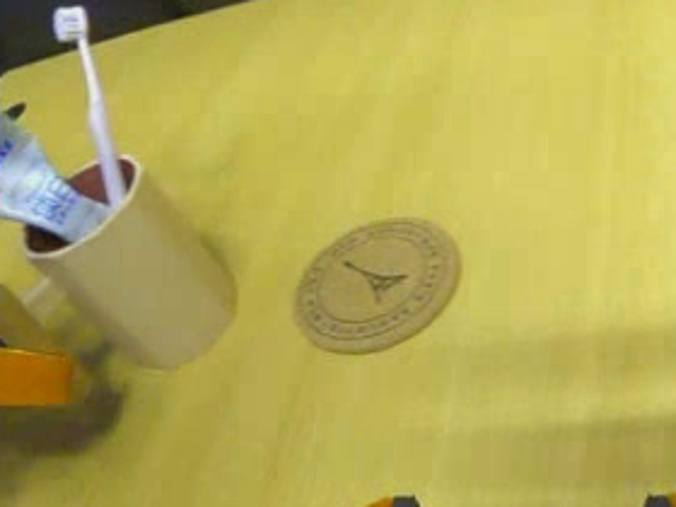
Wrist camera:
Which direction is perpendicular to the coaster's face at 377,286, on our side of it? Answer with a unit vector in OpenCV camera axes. x=-0.45, y=-0.64, z=-0.62
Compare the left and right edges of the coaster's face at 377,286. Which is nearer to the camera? Right
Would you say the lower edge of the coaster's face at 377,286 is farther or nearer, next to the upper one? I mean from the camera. Nearer
